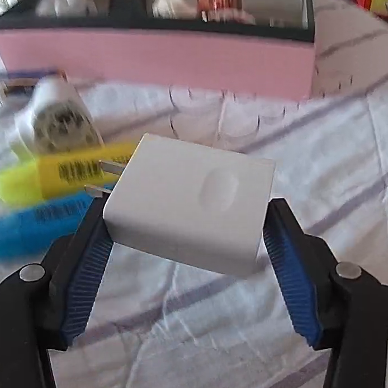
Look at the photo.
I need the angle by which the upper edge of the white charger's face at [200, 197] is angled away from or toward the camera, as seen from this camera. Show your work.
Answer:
Normal (right, down, forward): x=-0.01, y=-0.55, z=-0.84
Result: 33 degrees away from the camera.
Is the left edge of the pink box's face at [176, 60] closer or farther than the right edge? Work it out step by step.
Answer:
Normal (right, down, forward): x=-0.25, y=0.77, z=-0.59
Result: Farther.
